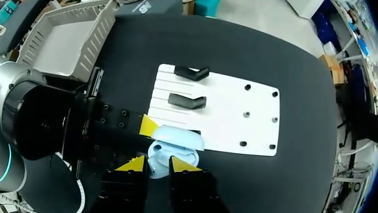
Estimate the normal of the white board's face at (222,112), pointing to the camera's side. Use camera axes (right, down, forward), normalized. (0.09, -0.22, -0.97)
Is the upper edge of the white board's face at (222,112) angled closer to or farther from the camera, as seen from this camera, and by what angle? farther by 11 deg
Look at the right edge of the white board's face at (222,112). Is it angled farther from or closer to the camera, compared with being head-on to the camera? farther
